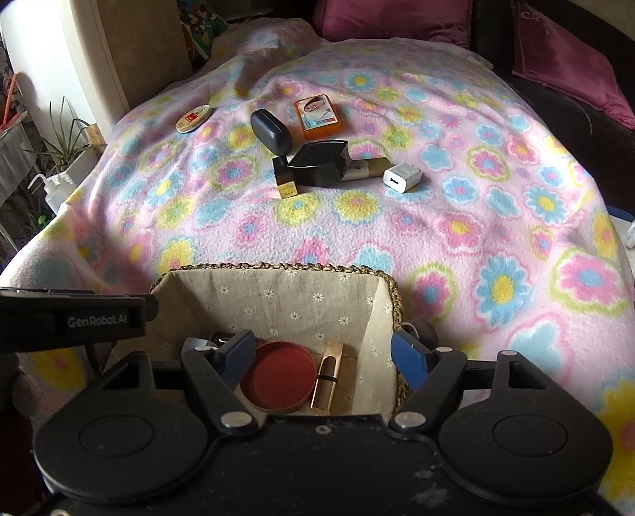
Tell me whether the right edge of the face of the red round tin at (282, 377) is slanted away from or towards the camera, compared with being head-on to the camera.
Towards
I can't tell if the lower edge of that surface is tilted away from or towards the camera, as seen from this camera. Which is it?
Towards
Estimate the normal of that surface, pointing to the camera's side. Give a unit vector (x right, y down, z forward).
(-0.15, -0.68, -0.72)
